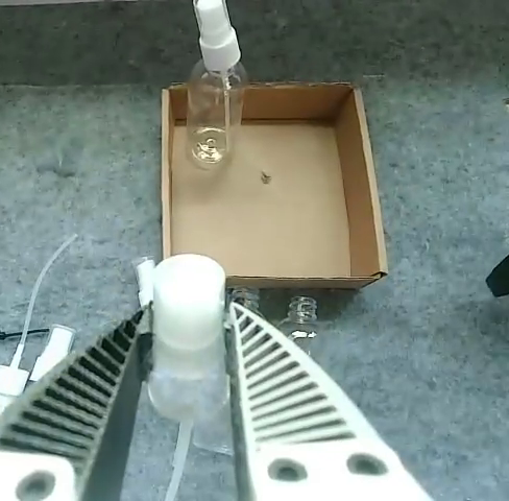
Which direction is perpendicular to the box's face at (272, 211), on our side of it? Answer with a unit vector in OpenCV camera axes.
x=0.15, y=-0.31, z=-0.94

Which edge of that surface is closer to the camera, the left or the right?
left

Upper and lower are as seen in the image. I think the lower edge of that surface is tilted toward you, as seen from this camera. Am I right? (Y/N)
Y

